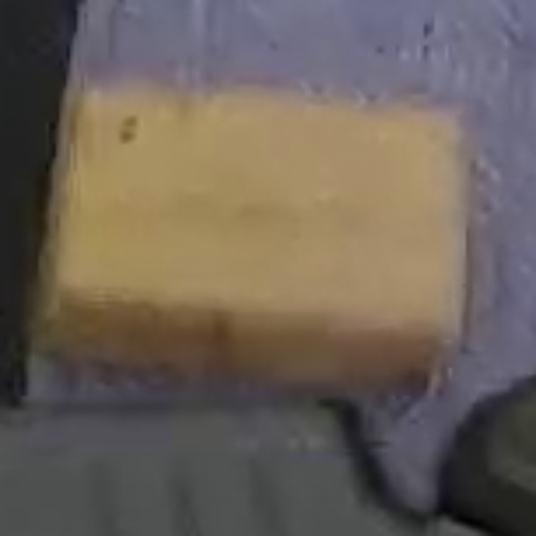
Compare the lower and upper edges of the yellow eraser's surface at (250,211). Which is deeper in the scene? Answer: the upper edge
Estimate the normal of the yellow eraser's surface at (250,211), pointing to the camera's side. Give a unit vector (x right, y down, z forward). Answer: (0.13, -0.48, -0.87)
